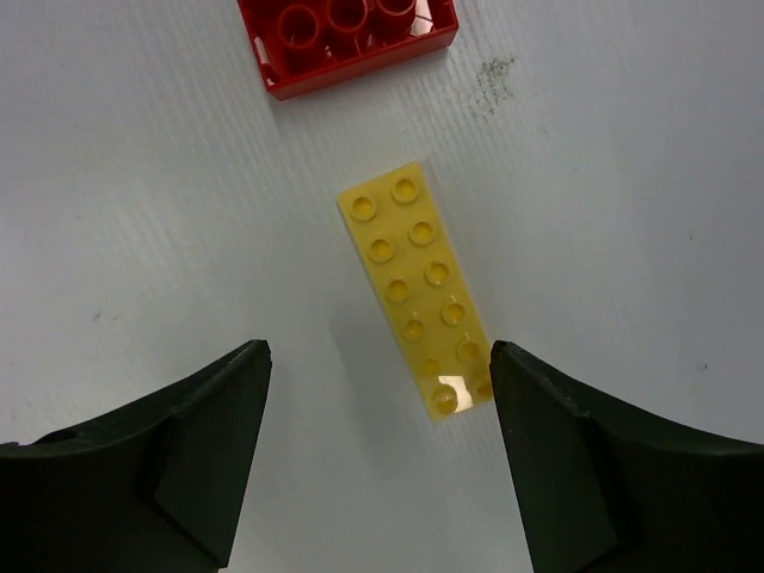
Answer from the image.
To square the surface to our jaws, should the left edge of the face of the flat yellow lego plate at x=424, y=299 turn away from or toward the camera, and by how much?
0 degrees
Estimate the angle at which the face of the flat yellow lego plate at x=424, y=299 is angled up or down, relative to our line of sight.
down by 12 degrees
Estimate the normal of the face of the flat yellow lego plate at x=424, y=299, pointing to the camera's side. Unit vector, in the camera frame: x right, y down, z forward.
x=-0.01, y=0.19, z=-0.98
